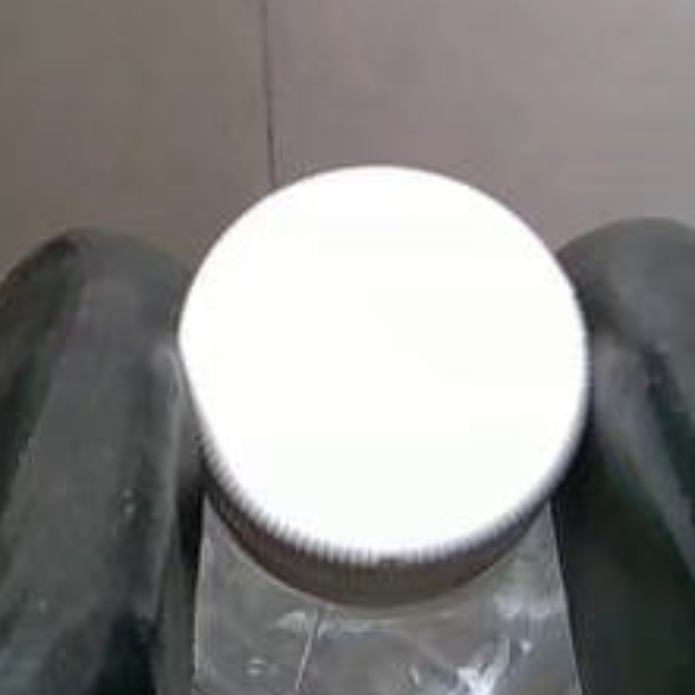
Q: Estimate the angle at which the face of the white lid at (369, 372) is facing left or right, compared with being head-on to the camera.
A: 0 deg
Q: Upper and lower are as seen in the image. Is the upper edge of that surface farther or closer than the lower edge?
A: Farther
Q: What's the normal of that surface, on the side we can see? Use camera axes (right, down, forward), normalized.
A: (-0.02, -0.44, -0.90)
